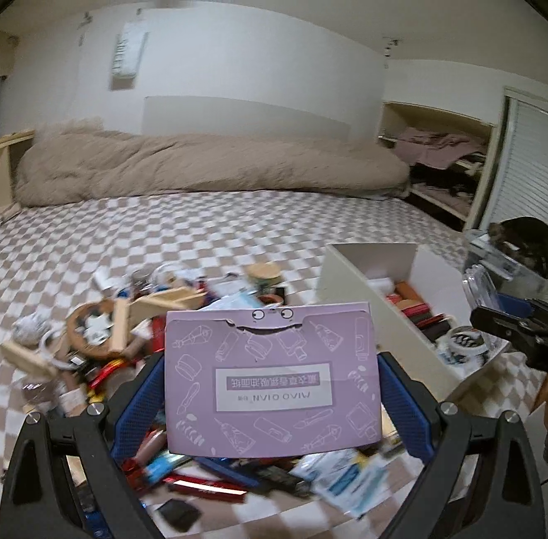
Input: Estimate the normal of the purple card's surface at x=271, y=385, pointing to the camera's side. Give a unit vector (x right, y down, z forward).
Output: (0.02, -0.43, -0.90)
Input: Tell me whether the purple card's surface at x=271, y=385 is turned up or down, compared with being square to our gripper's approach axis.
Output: up
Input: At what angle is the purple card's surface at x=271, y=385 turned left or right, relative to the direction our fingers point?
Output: 0 degrees
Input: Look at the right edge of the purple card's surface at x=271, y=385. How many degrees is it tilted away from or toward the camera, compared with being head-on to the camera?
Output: 1 degree away
